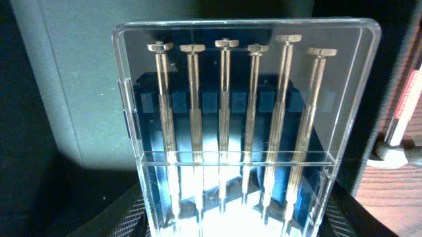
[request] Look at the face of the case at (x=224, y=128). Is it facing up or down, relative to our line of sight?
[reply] down
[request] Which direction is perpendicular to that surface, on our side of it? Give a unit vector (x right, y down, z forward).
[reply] x=-0.03, y=0.35, z=-0.94
